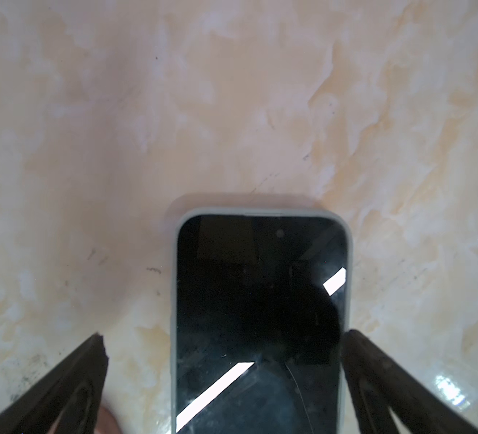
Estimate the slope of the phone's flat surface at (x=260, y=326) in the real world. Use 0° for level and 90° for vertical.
1°

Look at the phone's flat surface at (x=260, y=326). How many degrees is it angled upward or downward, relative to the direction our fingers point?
22° up

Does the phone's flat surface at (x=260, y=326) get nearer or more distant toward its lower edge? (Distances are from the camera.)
More distant

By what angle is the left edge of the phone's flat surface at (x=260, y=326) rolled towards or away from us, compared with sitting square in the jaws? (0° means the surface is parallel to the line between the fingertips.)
1° away

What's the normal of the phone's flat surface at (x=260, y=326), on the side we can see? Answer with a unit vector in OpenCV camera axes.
x=0.06, y=0.12, z=-0.99

